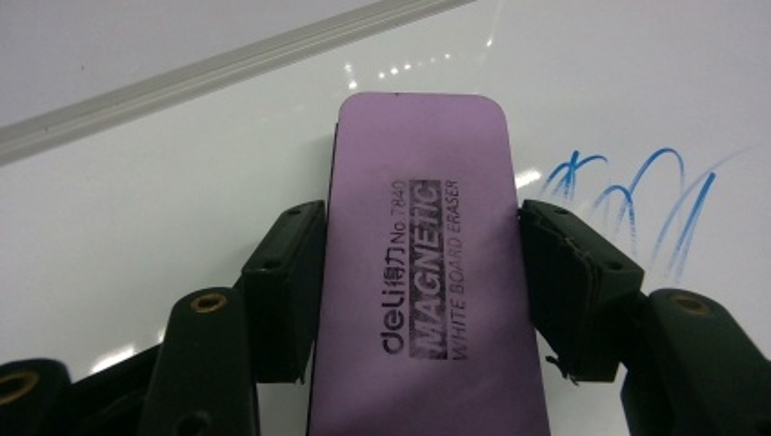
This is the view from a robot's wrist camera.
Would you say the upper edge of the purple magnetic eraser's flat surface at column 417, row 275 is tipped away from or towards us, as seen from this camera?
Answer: Away
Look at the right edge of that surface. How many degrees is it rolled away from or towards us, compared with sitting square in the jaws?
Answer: Away by 1°
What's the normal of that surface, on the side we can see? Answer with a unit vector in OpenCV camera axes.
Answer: [0.02, -0.41, -0.91]
